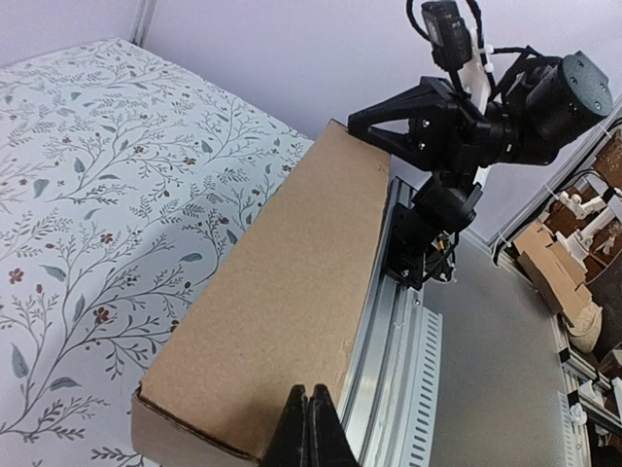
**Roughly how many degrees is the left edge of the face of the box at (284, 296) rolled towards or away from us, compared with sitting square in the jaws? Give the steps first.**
Normal (right, down, forward): x=0.34, y=-0.69, z=-0.64
Line between the fingertips: x=1.00, y=0.00, z=0.01
Result: 19 deg towards

